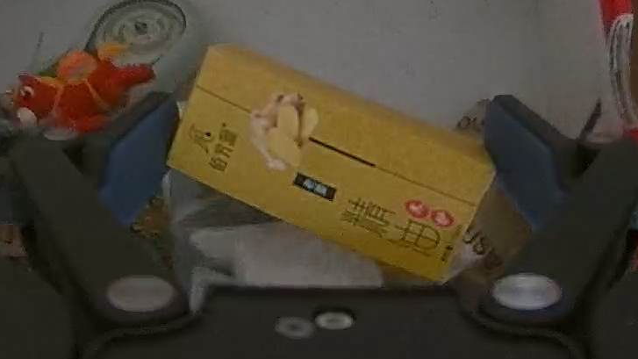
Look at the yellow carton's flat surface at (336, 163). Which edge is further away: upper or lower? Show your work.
Normal (right, down, forward): x=-0.17, y=0.19, z=-0.97
Result: the lower edge
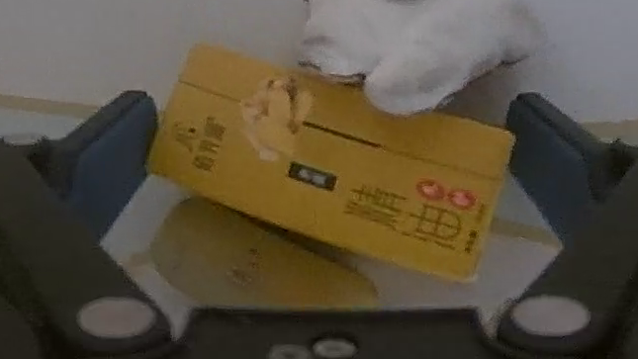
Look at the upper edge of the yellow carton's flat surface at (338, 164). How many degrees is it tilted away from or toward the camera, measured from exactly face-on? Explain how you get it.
Normal (right, down, forward): x=-0.19, y=-0.11, z=-0.98
Result: 7 degrees away from the camera
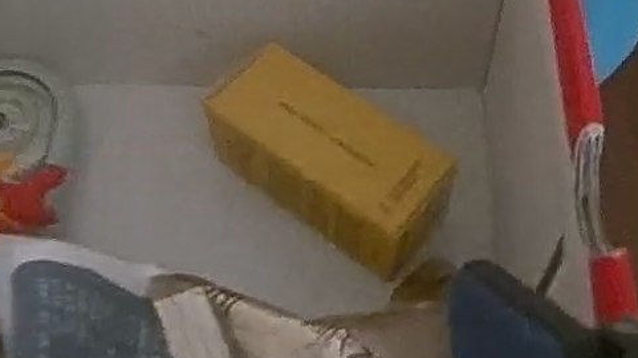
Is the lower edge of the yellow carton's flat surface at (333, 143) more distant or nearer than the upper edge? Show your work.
Normal (right, down, forward): x=-0.02, y=-0.47, z=-0.88
Result: nearer
